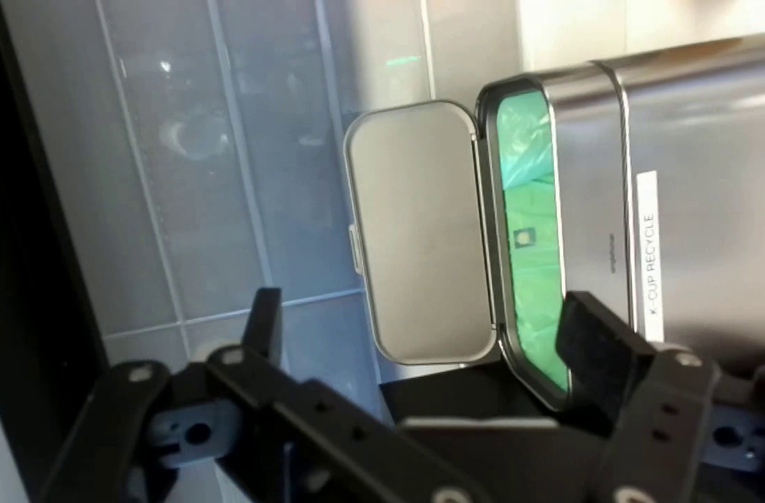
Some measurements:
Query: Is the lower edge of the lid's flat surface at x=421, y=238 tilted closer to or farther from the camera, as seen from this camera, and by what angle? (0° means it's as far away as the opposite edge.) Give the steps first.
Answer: Normal (right, down, forward): [-0.12, 0.21, -0.97]
Result: farther by 11°
